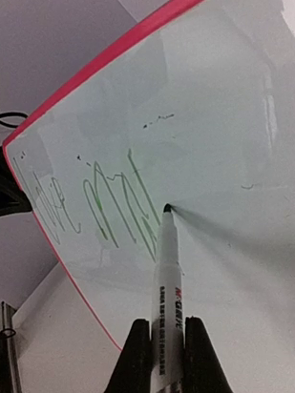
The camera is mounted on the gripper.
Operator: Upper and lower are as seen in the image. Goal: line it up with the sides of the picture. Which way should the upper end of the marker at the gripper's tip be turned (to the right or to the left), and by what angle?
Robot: 0°
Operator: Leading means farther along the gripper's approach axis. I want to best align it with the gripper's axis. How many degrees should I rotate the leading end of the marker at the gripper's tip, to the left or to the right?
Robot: 0°
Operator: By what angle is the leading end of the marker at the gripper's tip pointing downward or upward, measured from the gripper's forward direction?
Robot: 4° down
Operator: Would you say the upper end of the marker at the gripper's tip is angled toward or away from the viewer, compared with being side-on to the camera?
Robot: away
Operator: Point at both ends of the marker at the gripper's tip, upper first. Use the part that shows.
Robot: (x=168, y=204) and (x=167, y=392)
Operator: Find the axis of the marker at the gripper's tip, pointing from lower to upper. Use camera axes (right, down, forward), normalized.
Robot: x=0.06, y=-0.47, z=0.88
